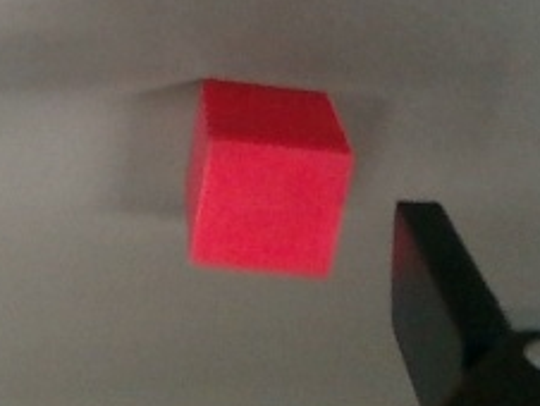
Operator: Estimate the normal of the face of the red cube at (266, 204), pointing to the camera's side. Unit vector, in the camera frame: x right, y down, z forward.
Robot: (0.07, 0.47, -0.88)
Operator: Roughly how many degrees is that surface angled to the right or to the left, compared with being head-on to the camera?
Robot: 5 degrees to the right.
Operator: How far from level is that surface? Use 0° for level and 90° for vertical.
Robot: 5 degrees.
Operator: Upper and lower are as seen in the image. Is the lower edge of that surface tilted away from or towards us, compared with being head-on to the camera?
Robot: Away from us.
